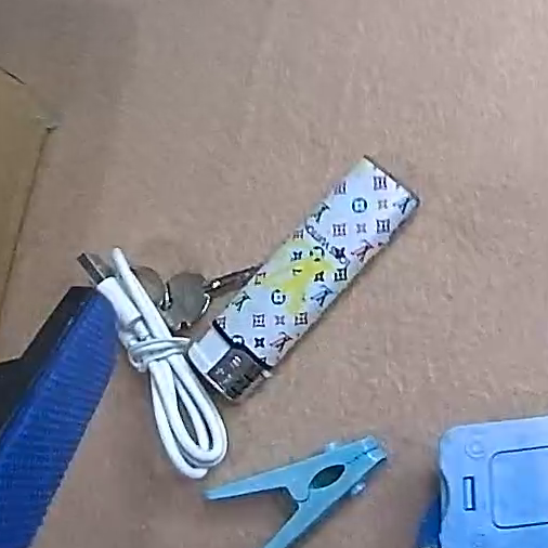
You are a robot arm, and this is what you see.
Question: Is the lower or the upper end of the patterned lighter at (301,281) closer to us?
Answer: Upper.

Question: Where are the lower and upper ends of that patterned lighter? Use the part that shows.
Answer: (208,383) and (392,177)

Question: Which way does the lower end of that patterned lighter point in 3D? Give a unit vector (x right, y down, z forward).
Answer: [-0.65, 0.74, 0.16]

